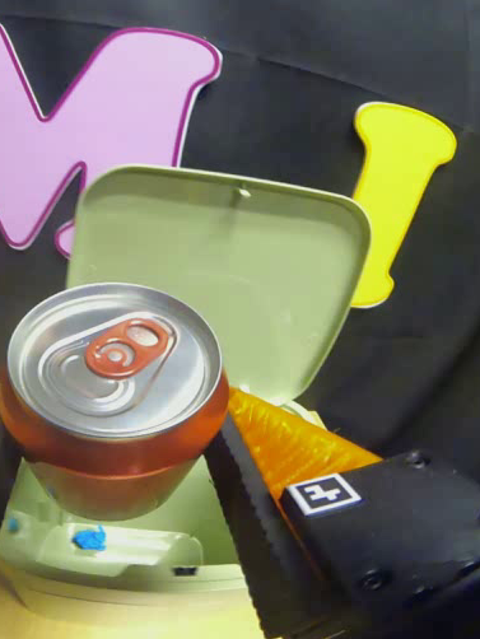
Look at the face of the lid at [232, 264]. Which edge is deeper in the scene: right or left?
the right edge
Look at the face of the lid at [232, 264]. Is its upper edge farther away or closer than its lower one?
closer
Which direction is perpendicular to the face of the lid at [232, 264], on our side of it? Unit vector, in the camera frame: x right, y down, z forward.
[0.15, 0.52, -0.84]
